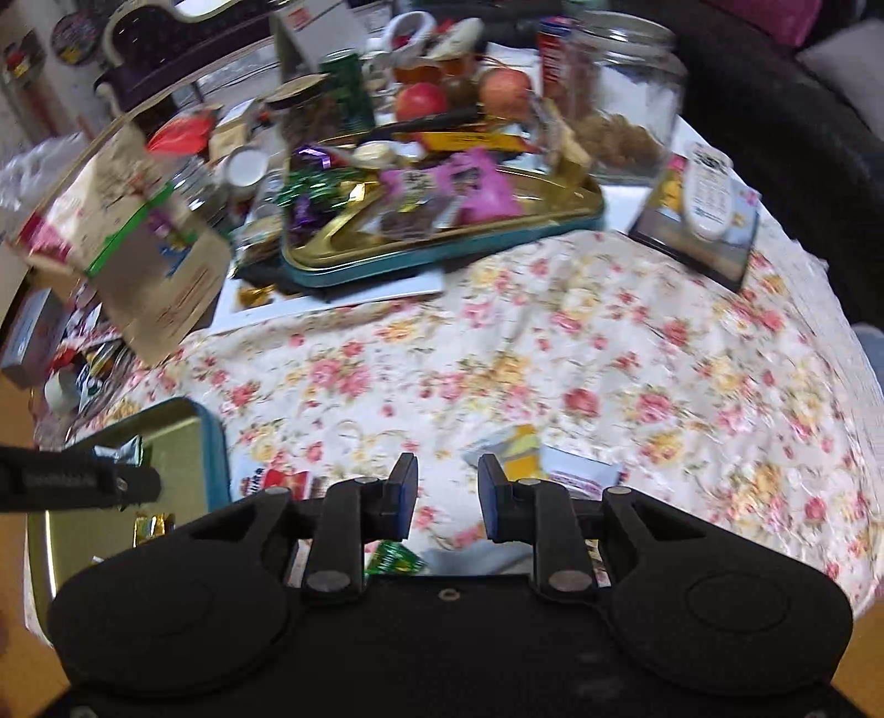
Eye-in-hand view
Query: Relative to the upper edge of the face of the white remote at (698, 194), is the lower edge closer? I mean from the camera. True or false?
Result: True
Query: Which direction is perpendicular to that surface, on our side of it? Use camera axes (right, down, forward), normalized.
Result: x=-0.13, y=-0.54, z=-0.83
